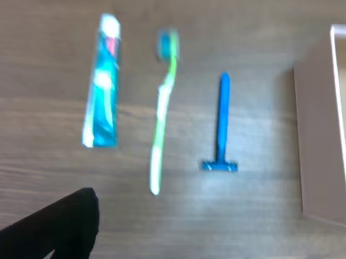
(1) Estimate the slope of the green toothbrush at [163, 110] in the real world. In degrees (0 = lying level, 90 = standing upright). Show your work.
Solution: Ends: lower [151, 194]; upper [174, 29]
Axis, upper to lower (right, down, forward): (-0.11, 0.98, -0.16)
Up: (-0.04, -0.17, -0.99)
Result: 0°
